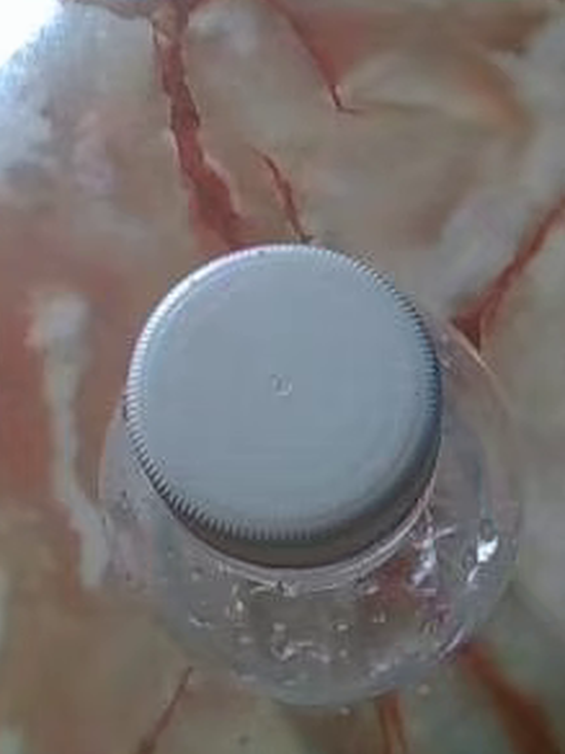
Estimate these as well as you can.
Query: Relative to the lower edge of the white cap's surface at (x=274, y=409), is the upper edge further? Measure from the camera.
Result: Yes
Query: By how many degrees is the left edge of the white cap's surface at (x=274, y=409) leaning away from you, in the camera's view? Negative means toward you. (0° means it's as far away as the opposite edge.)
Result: 7
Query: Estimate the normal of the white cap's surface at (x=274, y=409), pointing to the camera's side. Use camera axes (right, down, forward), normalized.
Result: [-0.11, -0.35, -0.93]
